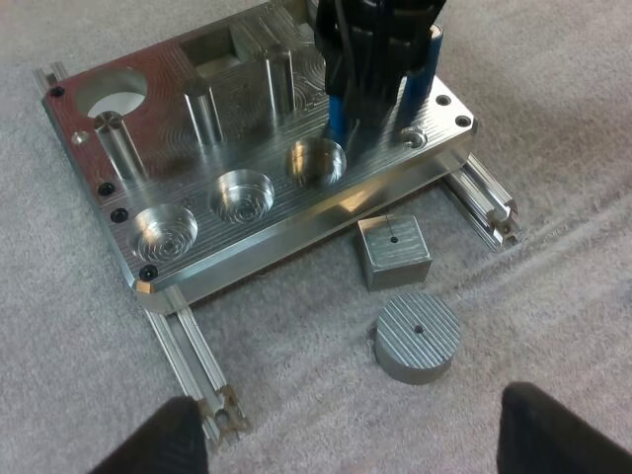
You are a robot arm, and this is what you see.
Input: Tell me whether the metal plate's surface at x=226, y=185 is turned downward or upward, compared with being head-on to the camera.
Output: upward
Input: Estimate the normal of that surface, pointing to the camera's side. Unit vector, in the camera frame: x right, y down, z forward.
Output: x=-0.01, y=-0.51, z=-0.86
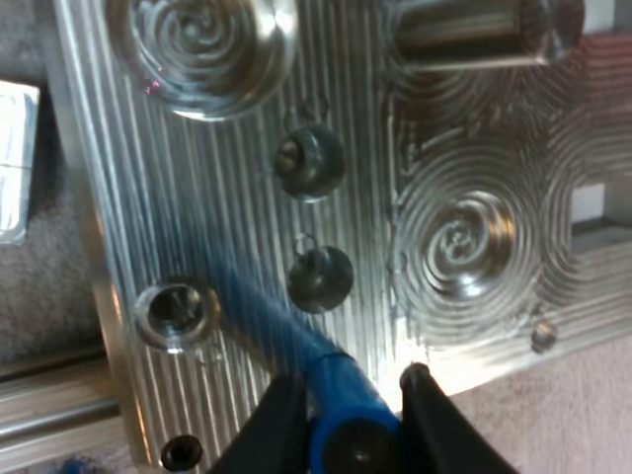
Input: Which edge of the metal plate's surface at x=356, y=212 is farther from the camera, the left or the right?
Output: the right edge
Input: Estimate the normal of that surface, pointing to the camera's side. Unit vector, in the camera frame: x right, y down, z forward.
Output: x=0.38, y=0.24, z=-0.89
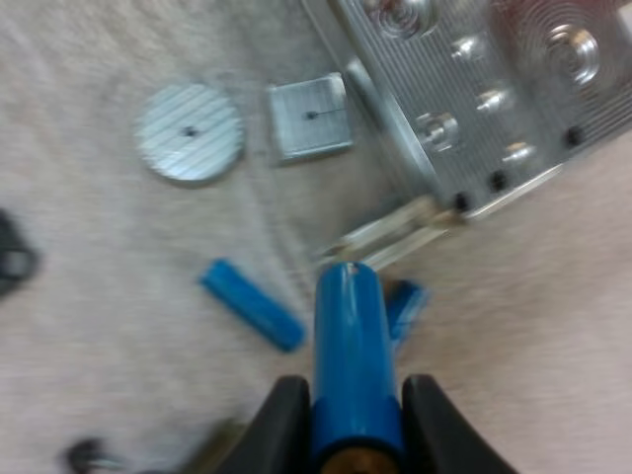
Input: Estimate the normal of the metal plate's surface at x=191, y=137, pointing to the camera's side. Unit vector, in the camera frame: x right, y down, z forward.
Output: x=0.16, y=-0.11, z=-0.98
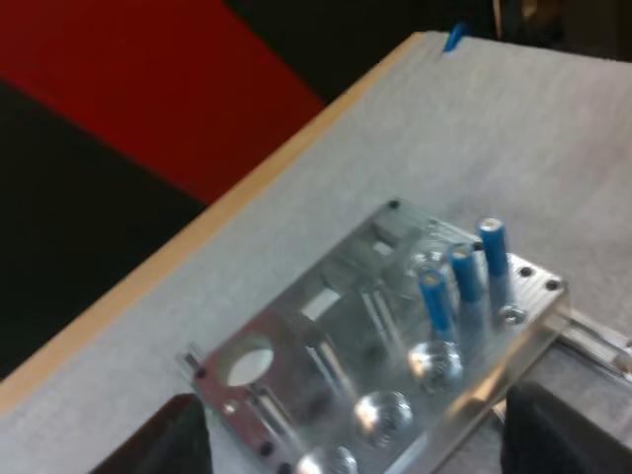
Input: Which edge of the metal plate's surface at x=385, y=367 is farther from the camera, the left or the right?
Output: the left edge
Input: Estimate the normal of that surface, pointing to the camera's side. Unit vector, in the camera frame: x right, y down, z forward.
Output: x=-0.32, y=-0.67, z=-0.66
